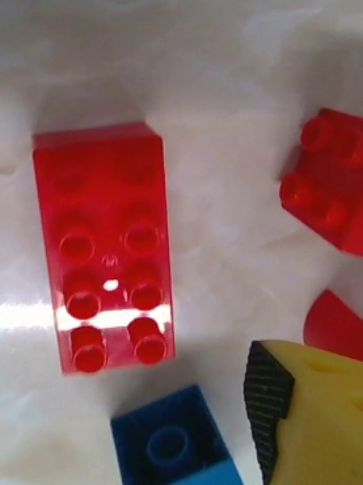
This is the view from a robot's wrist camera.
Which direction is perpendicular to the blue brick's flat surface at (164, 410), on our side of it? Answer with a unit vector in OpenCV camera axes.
x=-0.30, y=-0.77, z=-0.57
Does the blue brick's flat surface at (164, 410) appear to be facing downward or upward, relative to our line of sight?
up
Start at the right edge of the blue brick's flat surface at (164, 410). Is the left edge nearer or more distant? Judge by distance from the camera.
more distant
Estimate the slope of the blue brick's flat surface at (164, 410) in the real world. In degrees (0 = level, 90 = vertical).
83 degrees
